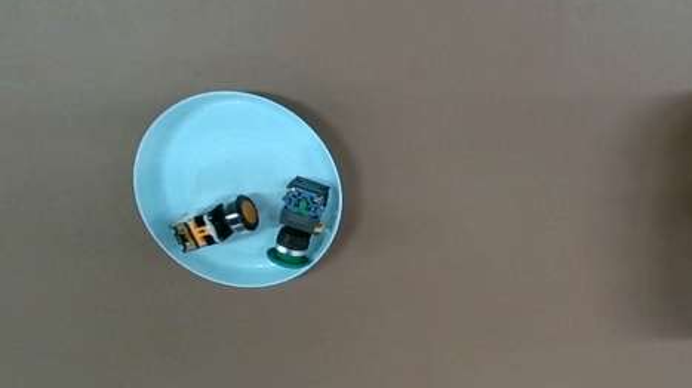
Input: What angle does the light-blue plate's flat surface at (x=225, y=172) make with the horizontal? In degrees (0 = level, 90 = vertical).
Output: 0°
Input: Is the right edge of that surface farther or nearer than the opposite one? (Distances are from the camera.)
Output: Nearer
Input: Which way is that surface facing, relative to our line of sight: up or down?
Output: Down
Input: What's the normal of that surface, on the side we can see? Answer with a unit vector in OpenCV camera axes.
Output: [-0.19, 0.29, -0.94]
